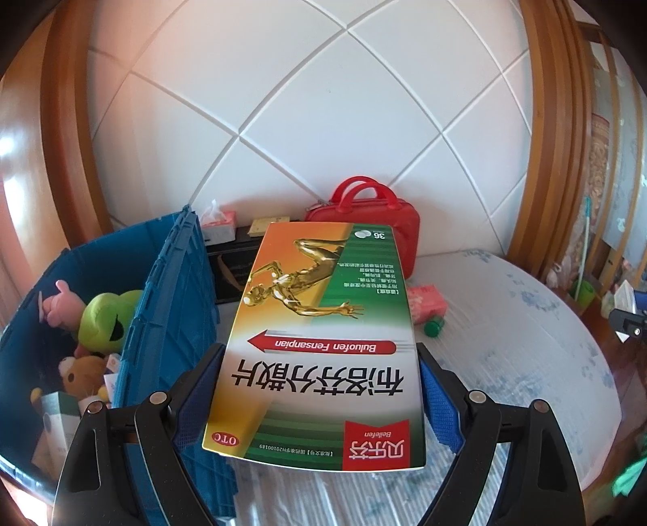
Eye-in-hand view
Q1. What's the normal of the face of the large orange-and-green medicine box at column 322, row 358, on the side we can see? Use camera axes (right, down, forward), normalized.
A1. [-0.03, -0.72, -0.70]

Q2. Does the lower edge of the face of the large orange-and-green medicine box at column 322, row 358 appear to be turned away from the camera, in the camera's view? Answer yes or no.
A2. No

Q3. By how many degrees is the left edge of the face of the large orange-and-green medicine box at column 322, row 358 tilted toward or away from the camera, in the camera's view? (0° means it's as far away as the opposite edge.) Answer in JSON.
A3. {"direction": "away", "degrees": 2}

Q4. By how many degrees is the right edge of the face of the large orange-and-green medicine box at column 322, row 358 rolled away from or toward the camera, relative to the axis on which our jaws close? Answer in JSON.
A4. {"direction": "toward", "degrees": 3}

